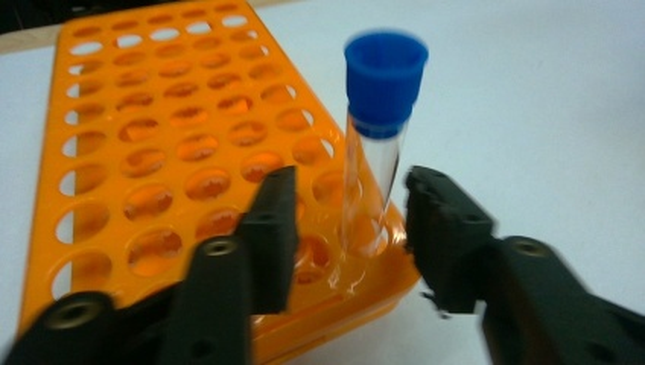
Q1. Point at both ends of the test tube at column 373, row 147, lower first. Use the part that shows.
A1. column 360, row 256 and column 386, row 30

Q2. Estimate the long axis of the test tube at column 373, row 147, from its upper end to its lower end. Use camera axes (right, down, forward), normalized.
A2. [0.04, 0.61, 0.79]

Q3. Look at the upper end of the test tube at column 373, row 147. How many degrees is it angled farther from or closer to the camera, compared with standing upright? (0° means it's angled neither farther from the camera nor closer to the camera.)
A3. 3° closer to the camera

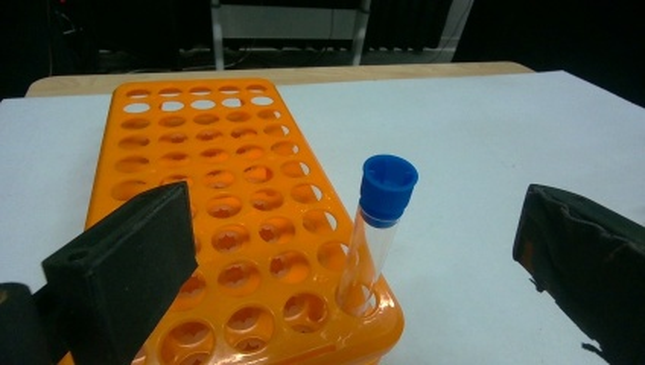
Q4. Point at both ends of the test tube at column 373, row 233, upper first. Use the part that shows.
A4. column 396, row 156 and column 350, row 314

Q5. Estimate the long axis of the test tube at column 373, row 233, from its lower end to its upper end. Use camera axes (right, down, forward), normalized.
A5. [0.09, -0.75, -0.66]

